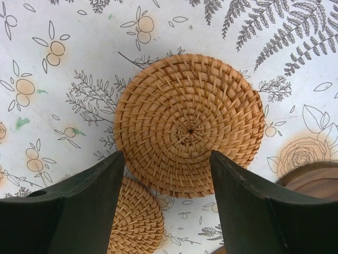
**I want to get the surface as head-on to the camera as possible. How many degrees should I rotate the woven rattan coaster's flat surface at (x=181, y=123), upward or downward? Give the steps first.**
Normal (right, down, forward): x=0.00, y=0.28, z=-0.96
Result: Turn it up by 15°

